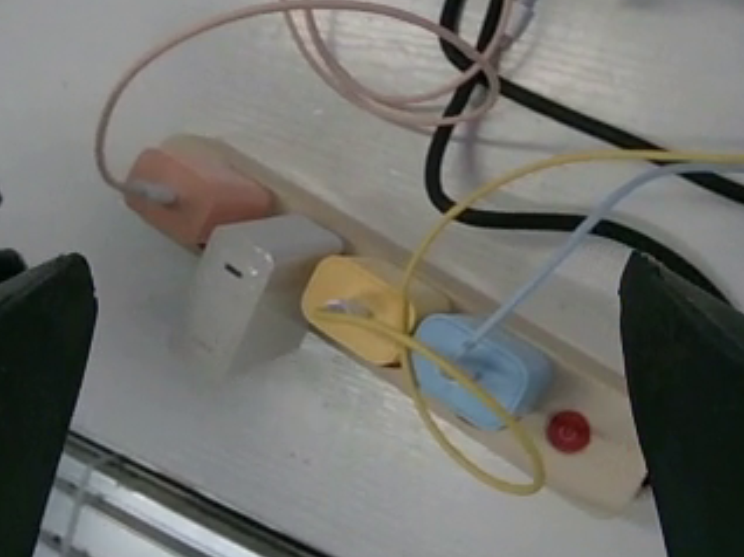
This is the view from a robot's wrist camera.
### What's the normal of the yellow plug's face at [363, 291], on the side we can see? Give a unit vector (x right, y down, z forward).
x=-0.38, y=-0.07, z=-0.92

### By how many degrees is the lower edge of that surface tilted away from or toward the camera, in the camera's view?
4 degrees toward.

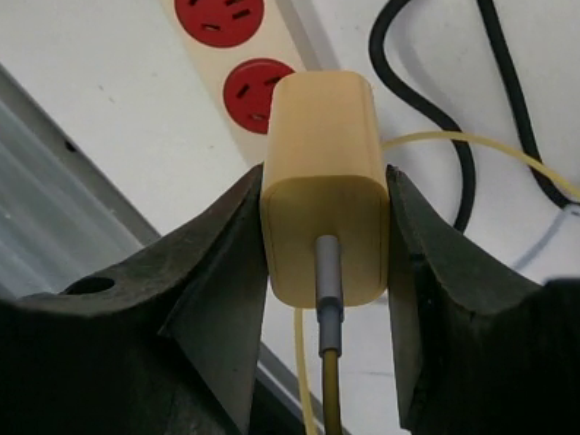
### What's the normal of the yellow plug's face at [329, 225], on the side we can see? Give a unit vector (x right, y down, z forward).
x=-0.04, y=0.62, z=-0.78

